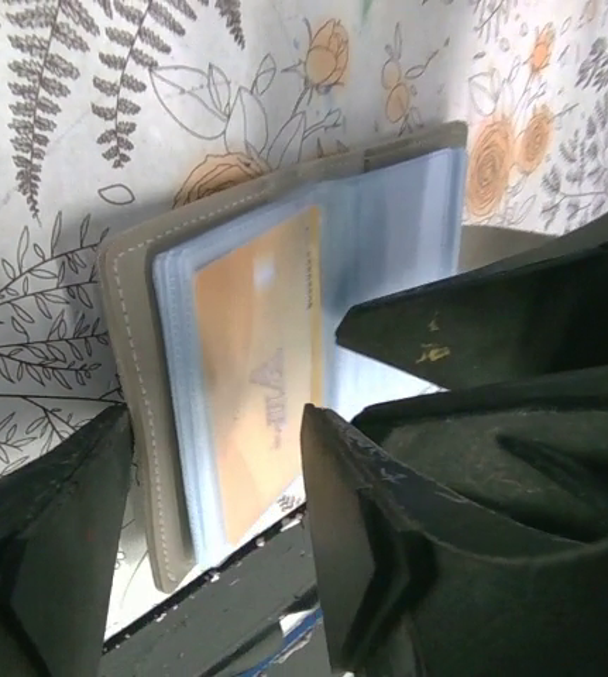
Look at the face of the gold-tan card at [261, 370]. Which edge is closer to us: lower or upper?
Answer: Upper
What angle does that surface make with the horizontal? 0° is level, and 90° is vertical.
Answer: 5 deg
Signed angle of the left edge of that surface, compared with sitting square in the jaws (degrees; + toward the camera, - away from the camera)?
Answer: 46
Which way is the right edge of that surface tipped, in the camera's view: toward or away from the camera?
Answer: Away
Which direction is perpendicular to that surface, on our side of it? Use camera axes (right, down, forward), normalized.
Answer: [0.80, 0.23, -0.55]
